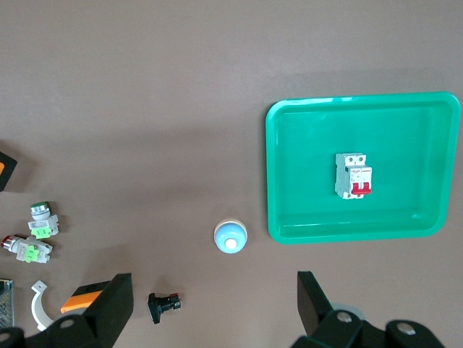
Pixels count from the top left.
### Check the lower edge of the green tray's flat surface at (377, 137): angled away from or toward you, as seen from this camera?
away

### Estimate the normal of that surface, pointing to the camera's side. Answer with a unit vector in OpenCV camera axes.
x=0.01, y=0.24, z=-0.97

